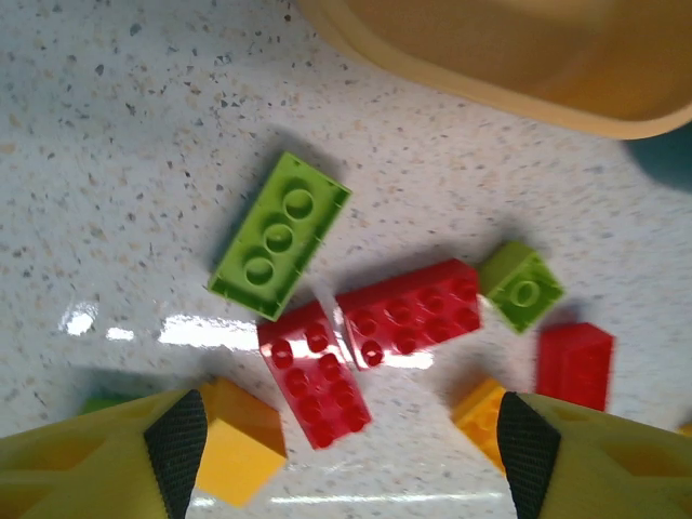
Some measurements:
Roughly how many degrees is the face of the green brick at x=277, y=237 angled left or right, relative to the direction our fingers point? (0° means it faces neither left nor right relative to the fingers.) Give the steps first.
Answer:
Normal (right, down, forward): x=0.24, y=0.29, z=-0.93
Fingers: x=0.02, y=-0.46, z=0.89
Result: Right by 15°.
